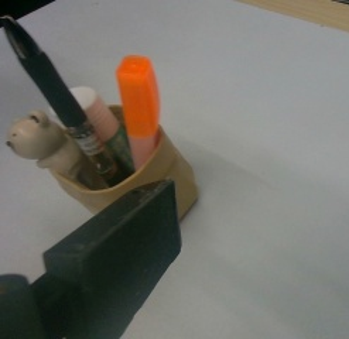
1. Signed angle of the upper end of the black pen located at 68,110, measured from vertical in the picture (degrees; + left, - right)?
34
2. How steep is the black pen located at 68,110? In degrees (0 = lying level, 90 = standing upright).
82 deg
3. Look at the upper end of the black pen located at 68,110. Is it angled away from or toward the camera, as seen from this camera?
Toward the camera
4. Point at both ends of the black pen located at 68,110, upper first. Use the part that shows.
3,16 and 116,183
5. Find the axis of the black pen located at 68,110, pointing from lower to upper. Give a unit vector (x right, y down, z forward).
(-0.25, -0.66, -0.71)
